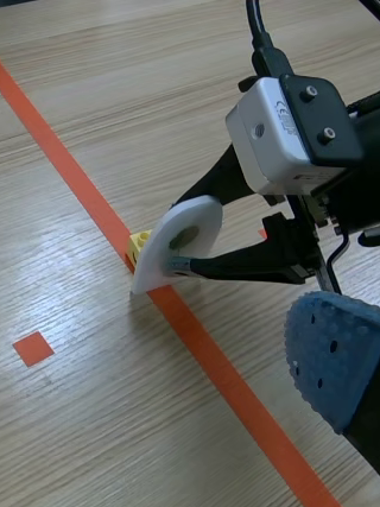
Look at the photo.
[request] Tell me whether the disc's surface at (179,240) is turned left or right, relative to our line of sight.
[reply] right
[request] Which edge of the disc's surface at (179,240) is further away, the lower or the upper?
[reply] lower
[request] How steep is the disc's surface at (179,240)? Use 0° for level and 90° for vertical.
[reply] 83°
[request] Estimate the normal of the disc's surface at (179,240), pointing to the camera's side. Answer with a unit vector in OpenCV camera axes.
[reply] x=0.47, y=0.70, z=-0.54
